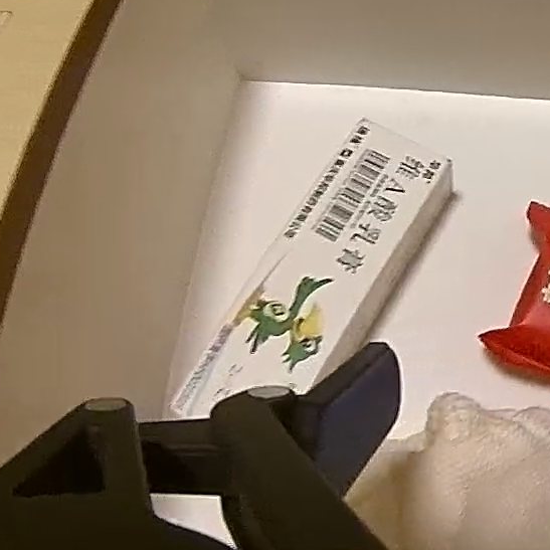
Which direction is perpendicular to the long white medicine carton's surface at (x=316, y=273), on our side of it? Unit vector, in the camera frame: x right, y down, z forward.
x=-0.21, y=-0.39, z=-0.90
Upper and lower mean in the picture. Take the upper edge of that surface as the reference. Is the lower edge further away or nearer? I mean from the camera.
Nearer
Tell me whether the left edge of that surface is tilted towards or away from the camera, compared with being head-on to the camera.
Away
